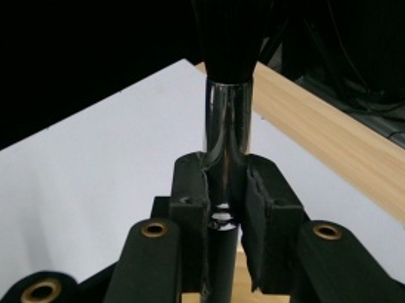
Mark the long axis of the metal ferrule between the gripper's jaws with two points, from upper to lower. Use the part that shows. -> (x=229, y=80) and (x=224, y=228)
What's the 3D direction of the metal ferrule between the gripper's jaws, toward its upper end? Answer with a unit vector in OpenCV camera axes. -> x=0.01, y=-0.95, z=-0.32
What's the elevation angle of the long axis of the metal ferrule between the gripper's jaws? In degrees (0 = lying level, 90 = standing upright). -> 59 degrees
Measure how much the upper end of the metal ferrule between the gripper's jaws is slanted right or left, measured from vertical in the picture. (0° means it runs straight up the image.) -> Right by 2 degrees
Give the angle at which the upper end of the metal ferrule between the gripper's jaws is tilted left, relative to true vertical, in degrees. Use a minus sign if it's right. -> -12
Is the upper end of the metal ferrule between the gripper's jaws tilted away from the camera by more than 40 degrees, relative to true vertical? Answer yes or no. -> No
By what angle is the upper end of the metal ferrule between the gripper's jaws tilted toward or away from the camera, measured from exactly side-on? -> Toward the camera by 20 degrees
